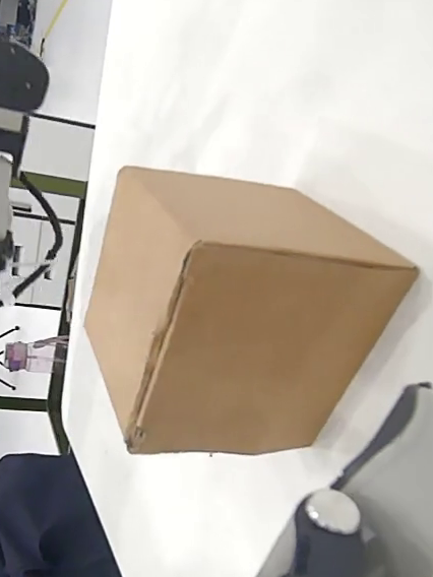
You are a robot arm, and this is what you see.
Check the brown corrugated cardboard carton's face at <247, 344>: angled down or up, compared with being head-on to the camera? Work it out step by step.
Normal (right, down, forward): x=0.35, y=0.45, z=-0.82
Result: down
